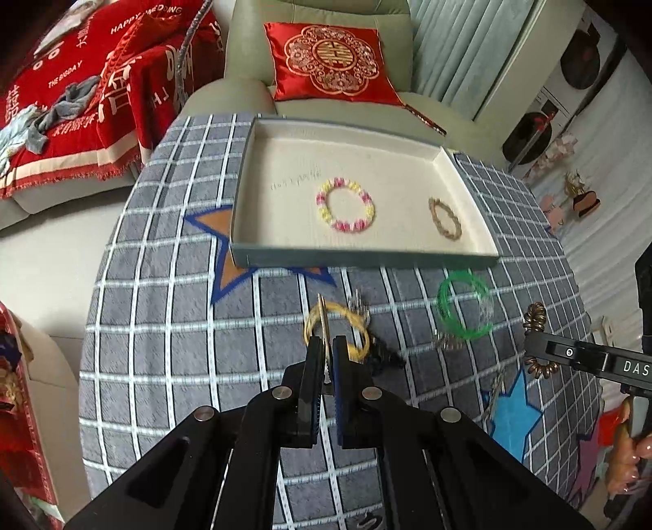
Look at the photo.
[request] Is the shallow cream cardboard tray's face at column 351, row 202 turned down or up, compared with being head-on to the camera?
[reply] Up
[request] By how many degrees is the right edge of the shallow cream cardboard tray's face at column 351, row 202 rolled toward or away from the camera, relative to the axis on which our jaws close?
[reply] 11 deg away from the camera
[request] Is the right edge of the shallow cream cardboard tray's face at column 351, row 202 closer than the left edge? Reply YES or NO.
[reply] NO
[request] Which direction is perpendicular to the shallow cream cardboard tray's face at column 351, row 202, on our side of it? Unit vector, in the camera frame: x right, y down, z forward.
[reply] (0.20, -0.50, -0.85)
